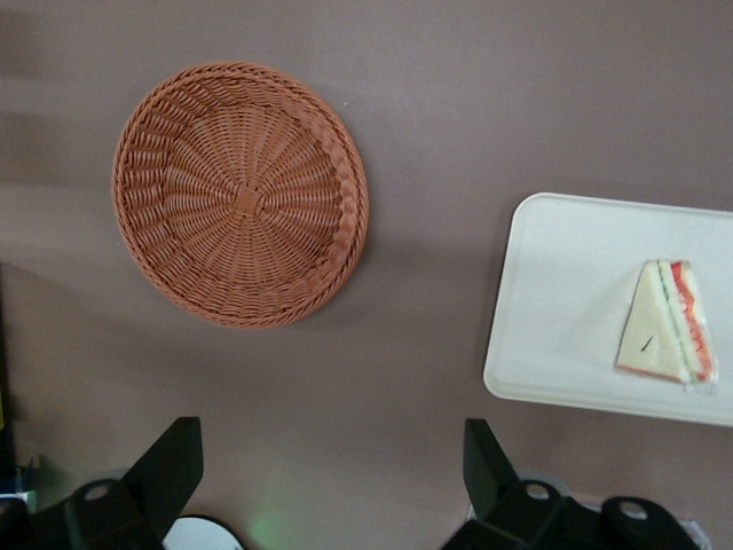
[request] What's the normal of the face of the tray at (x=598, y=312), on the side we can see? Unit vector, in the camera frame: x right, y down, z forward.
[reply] [-0.09, 0.26, -0.96]
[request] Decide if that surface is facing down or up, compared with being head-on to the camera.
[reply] down
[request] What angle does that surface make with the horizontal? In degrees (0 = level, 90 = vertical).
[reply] 0°
